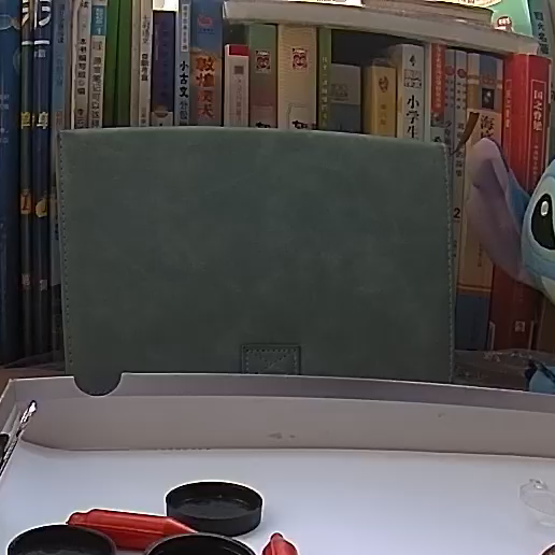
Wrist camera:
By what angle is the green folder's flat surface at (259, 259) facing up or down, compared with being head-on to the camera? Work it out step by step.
Normal (right, down, forward): [0.22, -0.09, -0.97]
Result: up by 6°

